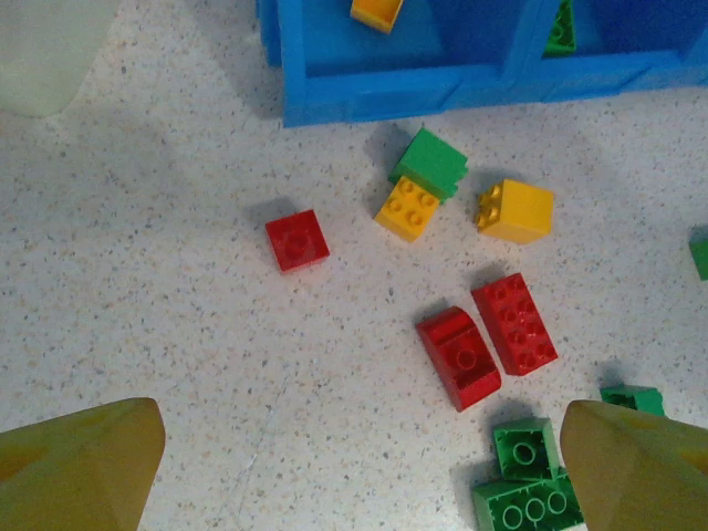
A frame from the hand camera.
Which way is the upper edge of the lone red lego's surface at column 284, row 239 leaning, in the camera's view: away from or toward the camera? Away
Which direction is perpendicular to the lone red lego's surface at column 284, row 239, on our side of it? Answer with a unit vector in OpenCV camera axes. (0.22, -0.12, -0.97)
